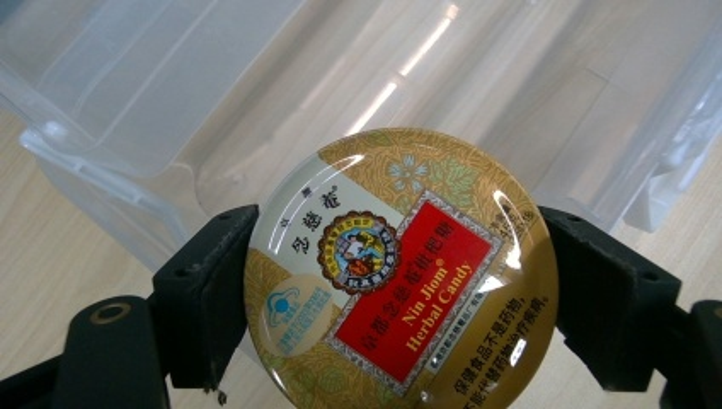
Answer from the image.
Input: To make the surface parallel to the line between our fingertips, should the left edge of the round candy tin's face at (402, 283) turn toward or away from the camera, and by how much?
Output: Turn it toward the camera by 2 deg.
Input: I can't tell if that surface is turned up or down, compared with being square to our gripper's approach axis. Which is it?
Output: Up.
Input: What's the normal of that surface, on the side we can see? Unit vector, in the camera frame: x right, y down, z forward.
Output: x=-0.03, y=-0.07, z=-1.00
